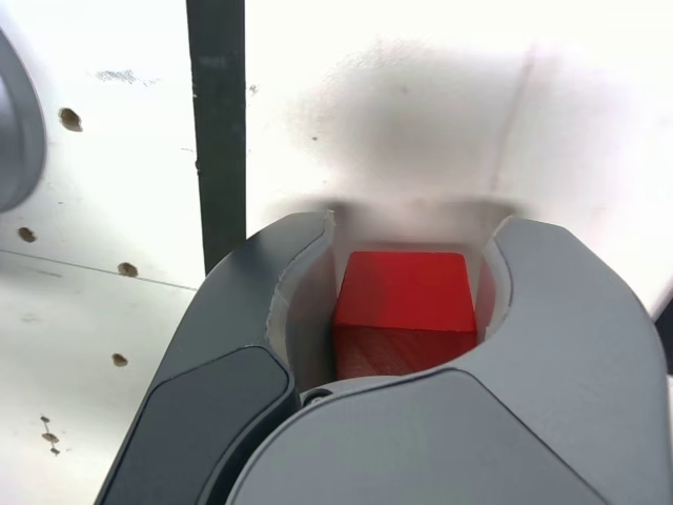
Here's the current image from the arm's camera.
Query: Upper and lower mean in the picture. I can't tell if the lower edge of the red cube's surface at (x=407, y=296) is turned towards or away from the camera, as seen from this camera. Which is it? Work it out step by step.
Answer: Normal (right, down, forward): (-0.08, -0.79, -0.60)
Result: towards
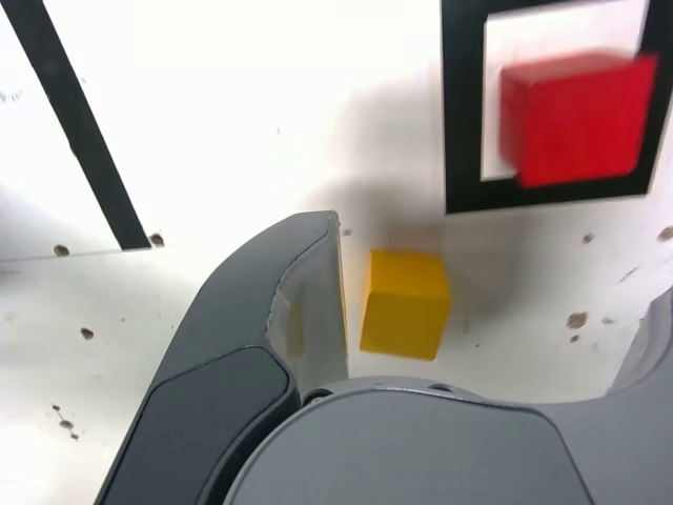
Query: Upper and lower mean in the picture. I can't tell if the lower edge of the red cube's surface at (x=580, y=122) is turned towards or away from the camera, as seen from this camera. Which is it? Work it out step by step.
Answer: Normal (right, down, forward): (-0.10, 0.54, -0.83)
Result: away
